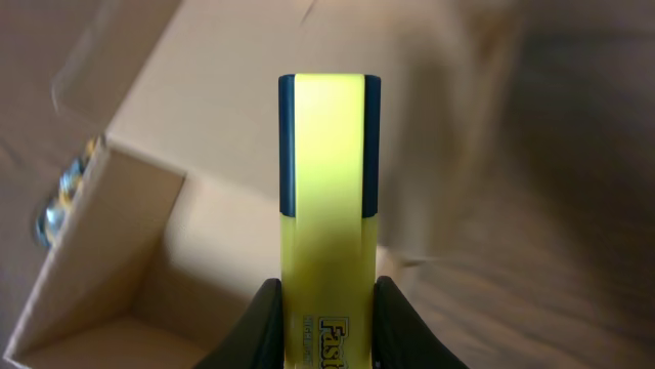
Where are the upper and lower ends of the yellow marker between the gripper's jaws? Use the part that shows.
column 325, row 74 and column 328, row 368
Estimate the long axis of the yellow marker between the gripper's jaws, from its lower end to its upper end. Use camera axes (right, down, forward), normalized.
[-0.01, -0.99, -0.11]
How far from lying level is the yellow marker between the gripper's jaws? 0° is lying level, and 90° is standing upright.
13 degrees
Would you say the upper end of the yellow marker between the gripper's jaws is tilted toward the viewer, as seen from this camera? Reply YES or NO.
YES
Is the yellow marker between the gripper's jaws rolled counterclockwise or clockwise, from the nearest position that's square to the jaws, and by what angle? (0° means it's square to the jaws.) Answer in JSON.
{"direction": "CCW", "degrees": 1}
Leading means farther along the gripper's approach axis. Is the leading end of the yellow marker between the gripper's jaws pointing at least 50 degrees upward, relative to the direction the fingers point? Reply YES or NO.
YES
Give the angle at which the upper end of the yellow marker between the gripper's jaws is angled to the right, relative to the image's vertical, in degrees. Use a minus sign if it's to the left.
-1
